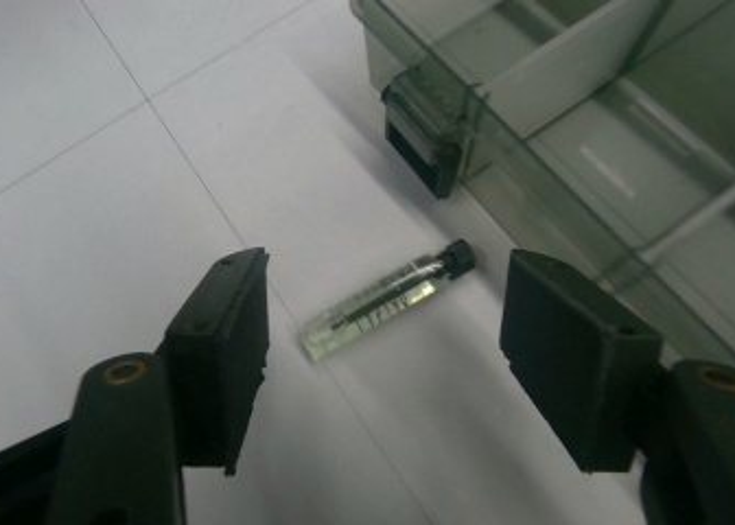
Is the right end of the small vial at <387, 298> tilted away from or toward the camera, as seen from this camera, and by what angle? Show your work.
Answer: Ends: right <471, 250>; left <304, 345>
Axis, left to right (right, down, forward): x=0.87, y=-0.49, z=0.02
Result: Away by 1°.
